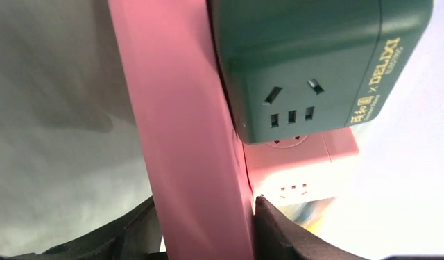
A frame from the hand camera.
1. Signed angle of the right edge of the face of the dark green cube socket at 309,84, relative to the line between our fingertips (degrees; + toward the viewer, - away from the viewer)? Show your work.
Normal (right, down, forward): [0.08, 0.81, -0.58]
Line between the fingertips: [1.00, 0.01, -0.01]
Result: -5
